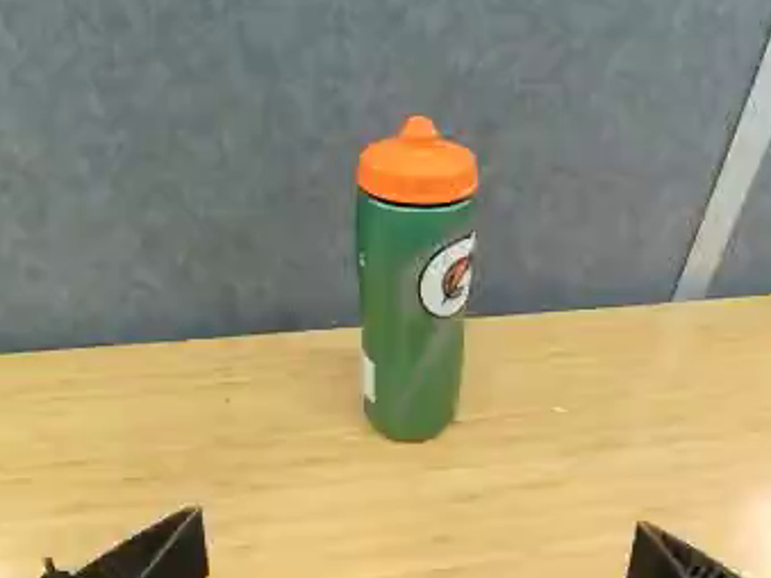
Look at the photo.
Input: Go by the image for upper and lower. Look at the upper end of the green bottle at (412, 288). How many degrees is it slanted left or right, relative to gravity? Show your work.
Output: Ends: upper (417, 116); lower (407, 440)
Axis, lower to upper (right, down, forward): x=0.00, y=-0.89, z=-0.46
Up: x=-0.01, y=-0.88, z=-0.48
Result: 0°.
